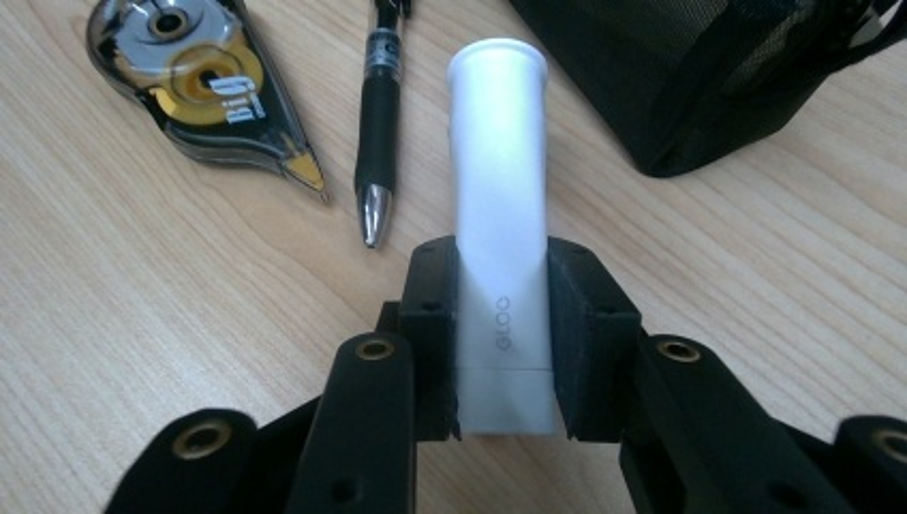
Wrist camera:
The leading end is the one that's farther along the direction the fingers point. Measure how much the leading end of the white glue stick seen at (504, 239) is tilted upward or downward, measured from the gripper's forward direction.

up by 60 deg

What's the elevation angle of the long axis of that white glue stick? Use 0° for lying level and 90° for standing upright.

11 deg

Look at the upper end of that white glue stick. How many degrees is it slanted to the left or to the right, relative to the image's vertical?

left by 1 deg

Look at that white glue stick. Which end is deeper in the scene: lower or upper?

upper

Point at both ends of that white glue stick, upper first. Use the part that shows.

(502, 38) and (505, 434)

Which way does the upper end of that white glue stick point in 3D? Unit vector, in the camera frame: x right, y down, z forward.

x=0.01, y=-0.98, z=0.20

